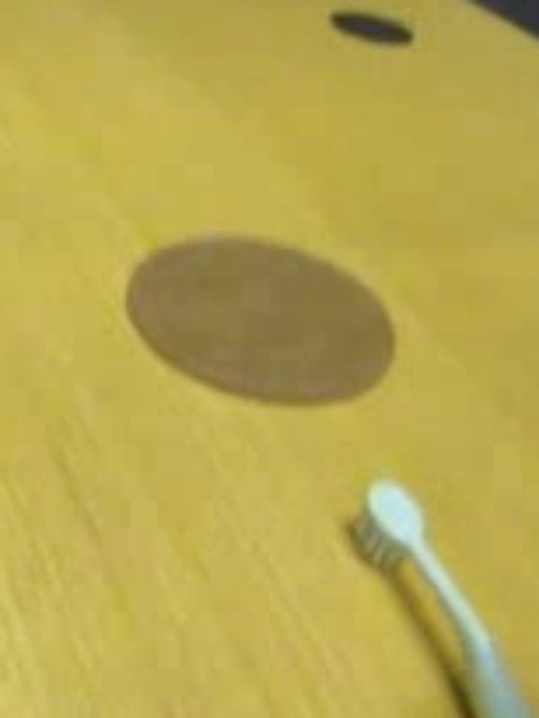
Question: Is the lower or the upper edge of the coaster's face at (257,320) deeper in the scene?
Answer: The upper edge.

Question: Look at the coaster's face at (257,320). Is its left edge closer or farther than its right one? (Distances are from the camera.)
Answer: Closer.

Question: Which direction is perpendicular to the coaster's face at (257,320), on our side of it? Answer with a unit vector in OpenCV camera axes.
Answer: x=0.29, y=-0.76, z=-0.59

